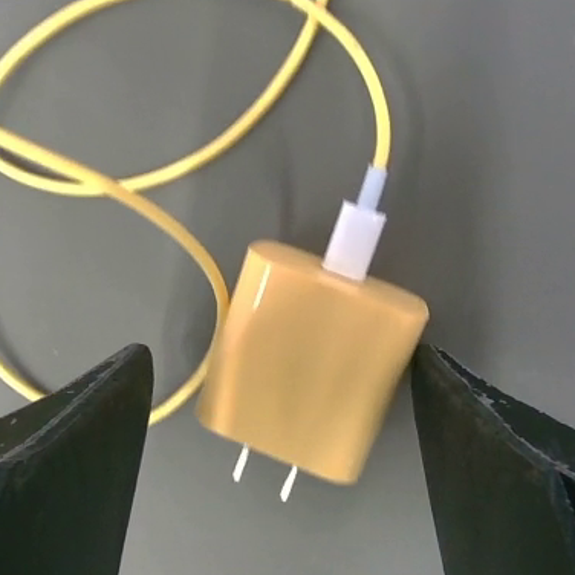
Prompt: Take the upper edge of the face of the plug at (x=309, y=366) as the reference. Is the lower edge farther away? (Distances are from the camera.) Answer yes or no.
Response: Yes.

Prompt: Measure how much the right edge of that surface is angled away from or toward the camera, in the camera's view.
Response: Toward by 7 deg.

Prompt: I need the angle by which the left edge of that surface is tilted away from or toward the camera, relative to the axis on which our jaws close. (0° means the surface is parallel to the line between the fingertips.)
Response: Away by 9 deg.

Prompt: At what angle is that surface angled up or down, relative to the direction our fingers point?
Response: Up by 43 deg.

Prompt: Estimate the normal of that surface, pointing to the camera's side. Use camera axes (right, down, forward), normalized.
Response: [-0.15, 0.13, -0.98]

